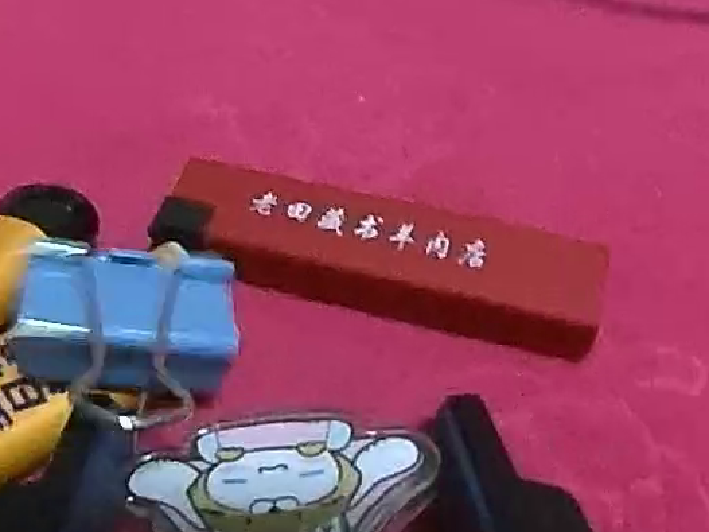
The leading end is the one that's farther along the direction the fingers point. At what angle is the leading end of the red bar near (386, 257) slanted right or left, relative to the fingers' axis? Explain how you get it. Ends: left (167, 200); right (603, 313)
Axis, right to left (right, down, forward): x=-0.95, y=-0.25, z=0.16
Fingers: x=-0.09, y=-0.33, z=0.94
Result: 71 deg left
